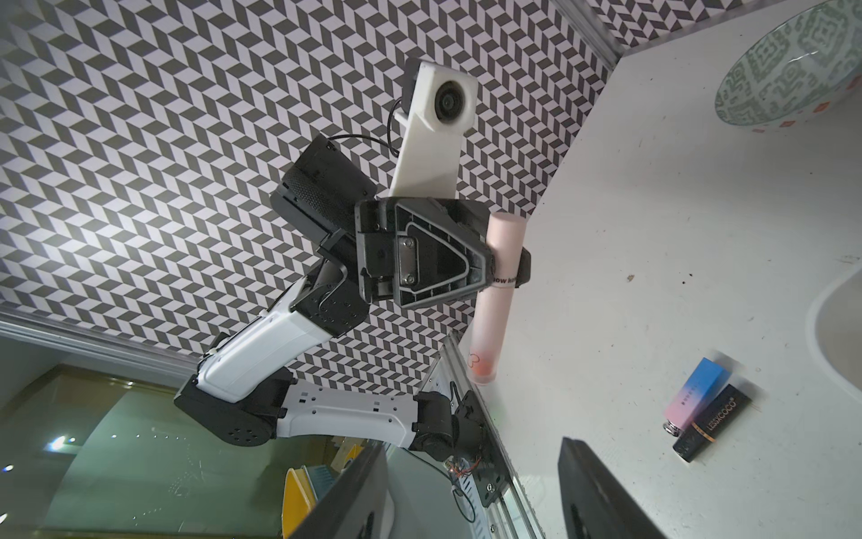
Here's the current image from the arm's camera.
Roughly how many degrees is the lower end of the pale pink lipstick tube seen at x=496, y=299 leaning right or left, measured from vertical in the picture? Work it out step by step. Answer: Ends: lower x=476, y=384; upper x=515, y=214
Result: 13 deg left.
